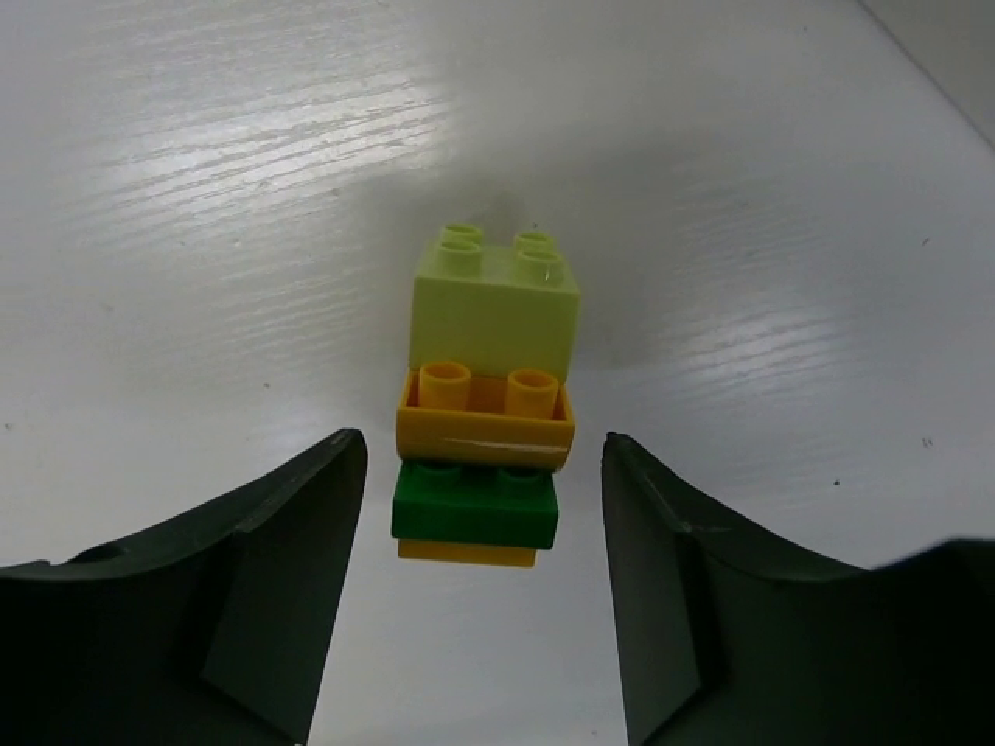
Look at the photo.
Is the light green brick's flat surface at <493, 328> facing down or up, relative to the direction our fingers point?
Up
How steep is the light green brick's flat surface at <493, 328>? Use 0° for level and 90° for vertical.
4 degrees
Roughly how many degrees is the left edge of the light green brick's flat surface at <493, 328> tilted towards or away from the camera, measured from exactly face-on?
2 degrees towards
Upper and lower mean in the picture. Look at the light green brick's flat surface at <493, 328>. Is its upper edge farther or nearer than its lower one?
Nearer
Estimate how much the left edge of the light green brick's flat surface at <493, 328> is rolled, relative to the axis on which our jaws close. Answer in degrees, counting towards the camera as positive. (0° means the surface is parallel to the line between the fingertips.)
2
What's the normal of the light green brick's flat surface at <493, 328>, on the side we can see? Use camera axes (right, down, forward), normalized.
[0.04, 0.34, -0.94]
